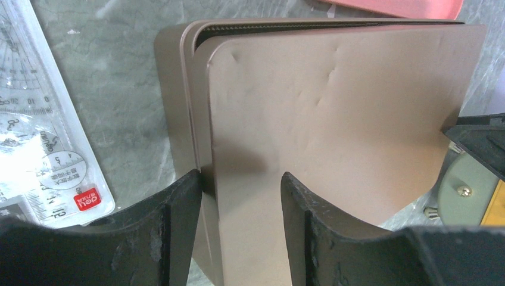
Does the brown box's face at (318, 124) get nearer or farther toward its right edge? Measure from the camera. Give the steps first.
Normal (right, down, forward): x=0.55, y=0.32, z=-0.77
Result: farther

